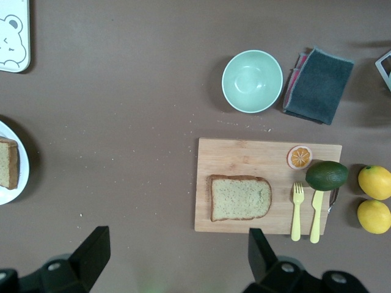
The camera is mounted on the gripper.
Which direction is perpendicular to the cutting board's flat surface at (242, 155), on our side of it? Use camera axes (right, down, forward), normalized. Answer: [0.00, 0.25, -0.97]
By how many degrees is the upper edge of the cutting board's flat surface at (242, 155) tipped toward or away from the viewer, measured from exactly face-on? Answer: 17° toward.
